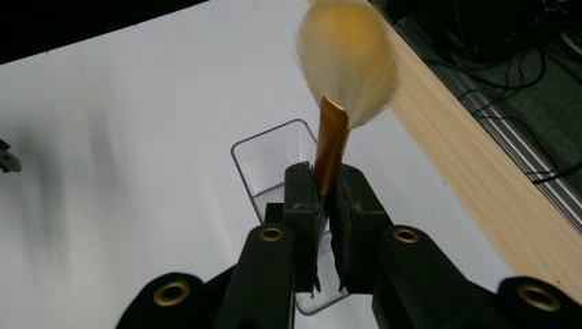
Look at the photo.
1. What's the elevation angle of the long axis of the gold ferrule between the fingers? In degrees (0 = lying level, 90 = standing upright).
65 degrees
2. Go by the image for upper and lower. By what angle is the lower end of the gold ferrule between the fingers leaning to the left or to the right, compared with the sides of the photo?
10 degrees left
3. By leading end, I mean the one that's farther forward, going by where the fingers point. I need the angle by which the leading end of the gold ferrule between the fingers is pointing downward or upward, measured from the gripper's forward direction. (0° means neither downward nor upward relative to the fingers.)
68 degrees down
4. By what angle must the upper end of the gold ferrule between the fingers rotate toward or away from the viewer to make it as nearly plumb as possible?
turn it 25 degrees toward the viewer
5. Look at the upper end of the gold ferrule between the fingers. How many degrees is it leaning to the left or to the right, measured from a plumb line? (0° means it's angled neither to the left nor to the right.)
0 degrees
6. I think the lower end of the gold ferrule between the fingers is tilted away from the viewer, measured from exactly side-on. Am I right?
yes
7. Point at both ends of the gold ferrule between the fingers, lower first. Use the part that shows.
(322, 195) and (339, 98)
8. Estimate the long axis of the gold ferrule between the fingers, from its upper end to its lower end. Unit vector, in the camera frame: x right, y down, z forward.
(-0.06, 0.77, 0.64)
